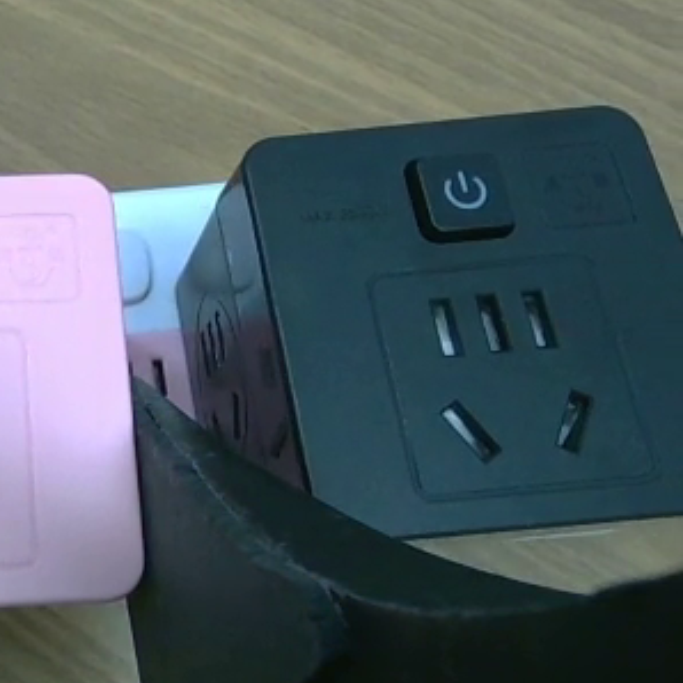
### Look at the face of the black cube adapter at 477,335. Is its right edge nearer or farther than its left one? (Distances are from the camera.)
Farther

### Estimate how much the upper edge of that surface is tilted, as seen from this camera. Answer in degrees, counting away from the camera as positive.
18

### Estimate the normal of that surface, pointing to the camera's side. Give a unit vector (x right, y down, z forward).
(0.32, -0.28, -0.91)

